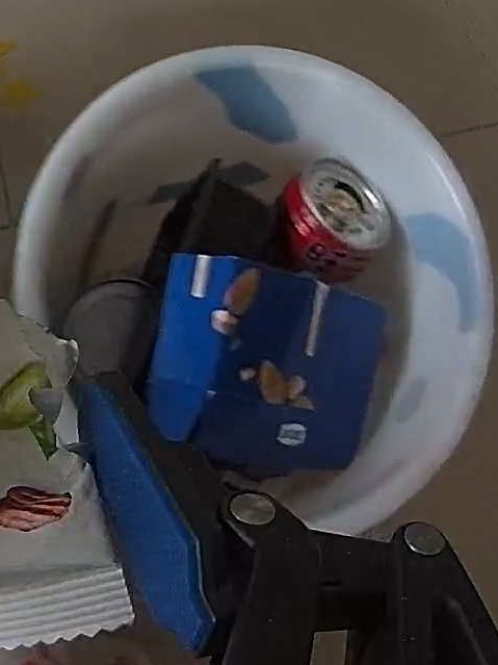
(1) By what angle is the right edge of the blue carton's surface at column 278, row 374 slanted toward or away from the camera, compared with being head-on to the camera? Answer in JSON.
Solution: {"direction": "away", "degrees": 41}
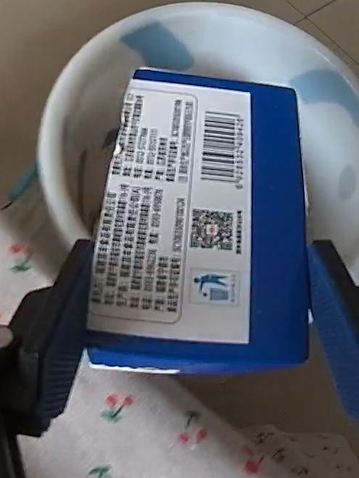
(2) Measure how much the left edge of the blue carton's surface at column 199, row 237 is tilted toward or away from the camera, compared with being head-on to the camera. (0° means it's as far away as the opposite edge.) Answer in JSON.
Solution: {"direction": "toward", "degrees": 6}
